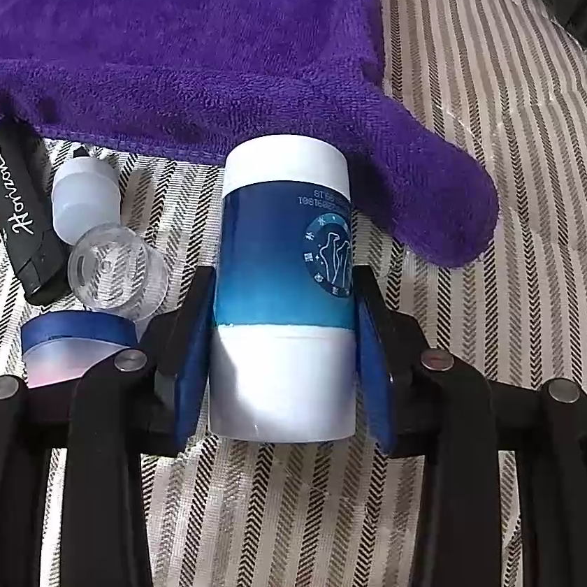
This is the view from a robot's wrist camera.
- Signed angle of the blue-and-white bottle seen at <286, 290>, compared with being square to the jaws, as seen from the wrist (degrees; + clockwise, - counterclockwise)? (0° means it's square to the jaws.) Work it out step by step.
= Ends: upper <284, 135>; lower <287, 443>
Axis, lower to upper (right, down, forward): [-0.01, -0.99, 0.14]
Fingers: [-0.02, -0.52, 0.85]
Result: -1
